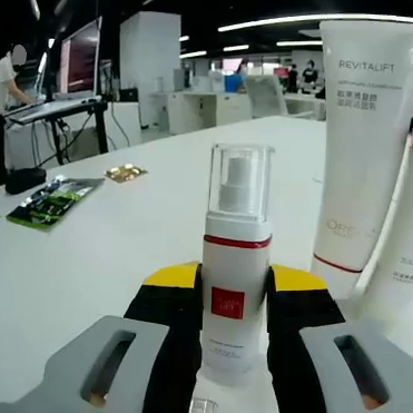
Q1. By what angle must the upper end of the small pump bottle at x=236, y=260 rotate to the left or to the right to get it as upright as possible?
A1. Turn it to the left by 5 degrees.

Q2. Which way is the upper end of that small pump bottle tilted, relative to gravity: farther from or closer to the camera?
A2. Farther from the camera.

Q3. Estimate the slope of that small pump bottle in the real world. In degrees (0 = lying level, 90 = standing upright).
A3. 69 degrees.

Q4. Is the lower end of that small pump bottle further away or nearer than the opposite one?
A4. Further away.

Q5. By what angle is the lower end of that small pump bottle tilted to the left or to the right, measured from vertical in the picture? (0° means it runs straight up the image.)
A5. To the left by 3 degrees.

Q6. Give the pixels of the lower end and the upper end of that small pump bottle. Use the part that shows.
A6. x=229, y=372 and x=242, y=145

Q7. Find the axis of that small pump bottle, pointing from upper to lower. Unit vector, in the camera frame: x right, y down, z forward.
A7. x=-0.04, y=0.99, z=0.17

